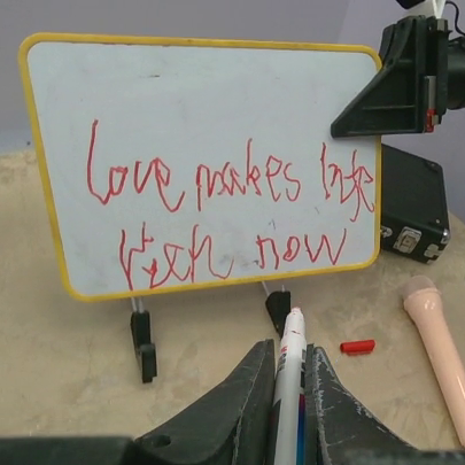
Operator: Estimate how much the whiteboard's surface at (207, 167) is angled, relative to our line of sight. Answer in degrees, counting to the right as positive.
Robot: 7
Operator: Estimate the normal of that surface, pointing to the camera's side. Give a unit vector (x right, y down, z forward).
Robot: [0.17, 0.11, -0.98]
